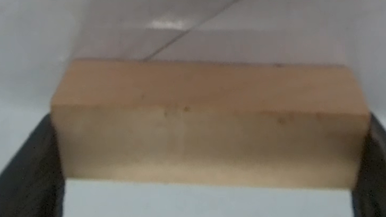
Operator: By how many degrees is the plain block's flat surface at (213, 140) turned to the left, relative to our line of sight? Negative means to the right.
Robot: 1
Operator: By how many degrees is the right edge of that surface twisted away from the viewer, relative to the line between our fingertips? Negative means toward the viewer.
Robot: -2
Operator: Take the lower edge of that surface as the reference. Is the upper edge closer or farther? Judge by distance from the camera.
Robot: closer
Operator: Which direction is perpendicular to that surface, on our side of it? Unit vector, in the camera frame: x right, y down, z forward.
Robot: [-0.06, 0.68, -0.73]
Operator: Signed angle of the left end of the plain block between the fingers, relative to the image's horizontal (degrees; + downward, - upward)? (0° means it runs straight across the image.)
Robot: 0
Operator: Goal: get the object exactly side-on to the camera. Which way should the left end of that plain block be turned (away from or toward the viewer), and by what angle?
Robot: turn it toward the viewer by 2°
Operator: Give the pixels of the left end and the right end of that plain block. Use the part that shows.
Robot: (47, 126) and (371, 128)
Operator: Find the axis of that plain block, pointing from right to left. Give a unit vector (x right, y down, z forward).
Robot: [-1.00, -0.01, 0.07]
